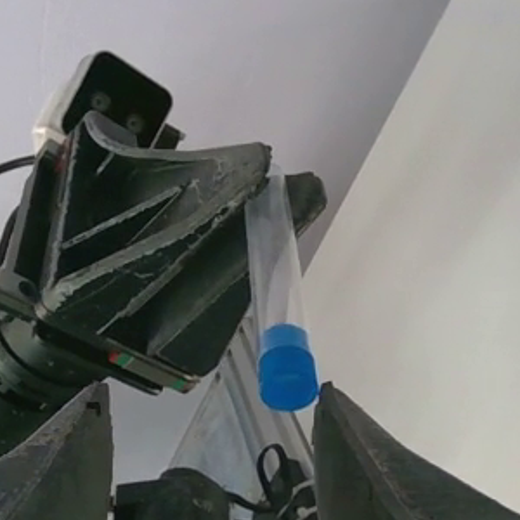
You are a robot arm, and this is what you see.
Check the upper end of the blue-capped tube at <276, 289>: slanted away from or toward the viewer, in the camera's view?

Away.

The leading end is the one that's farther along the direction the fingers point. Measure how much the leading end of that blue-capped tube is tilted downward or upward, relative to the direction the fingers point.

9 degrees down.

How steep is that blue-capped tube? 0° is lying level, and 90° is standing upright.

3 degrees.

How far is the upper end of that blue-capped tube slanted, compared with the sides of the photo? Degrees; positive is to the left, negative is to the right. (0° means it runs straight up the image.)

6

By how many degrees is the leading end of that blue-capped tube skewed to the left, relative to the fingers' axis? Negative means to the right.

1

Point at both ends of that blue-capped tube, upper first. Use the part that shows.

<263, 166> and <289, 410>

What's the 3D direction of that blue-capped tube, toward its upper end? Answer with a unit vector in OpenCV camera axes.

(-0.05, -0.62, 0.79)

